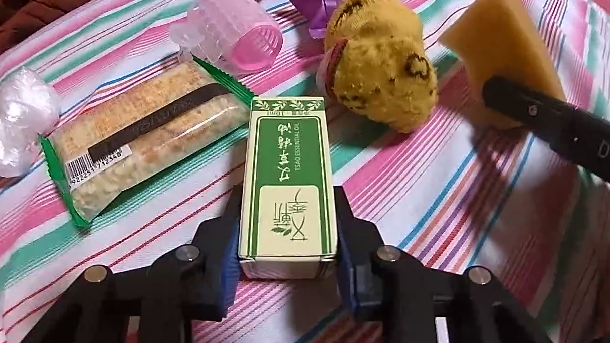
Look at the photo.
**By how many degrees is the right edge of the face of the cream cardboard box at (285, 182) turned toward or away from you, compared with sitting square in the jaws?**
Toward me by 2 degrees

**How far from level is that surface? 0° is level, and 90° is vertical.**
2 degrees

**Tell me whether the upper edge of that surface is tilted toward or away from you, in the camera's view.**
Away from me

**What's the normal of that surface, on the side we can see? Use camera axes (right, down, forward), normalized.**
x=0.02, y=-0.53, z=-0.85

